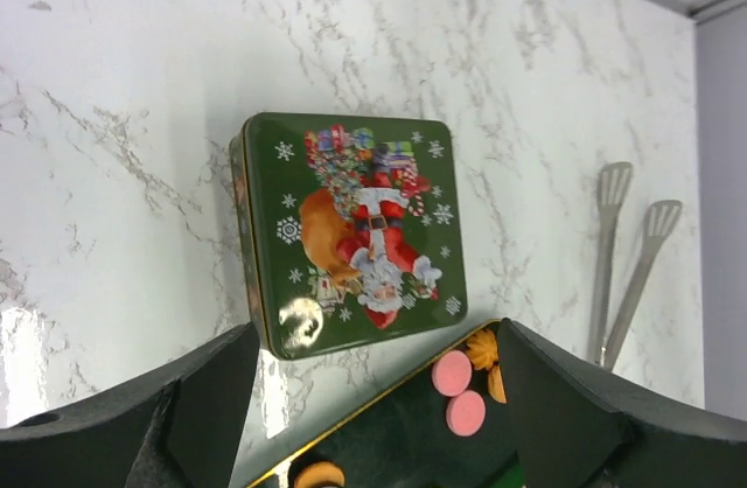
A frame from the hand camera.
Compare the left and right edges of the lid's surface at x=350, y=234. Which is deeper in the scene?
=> right
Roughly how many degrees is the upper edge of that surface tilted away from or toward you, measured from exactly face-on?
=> 5 degrees away
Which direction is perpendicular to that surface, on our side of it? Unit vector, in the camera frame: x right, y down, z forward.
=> (0.47, -0.06, -0.88)
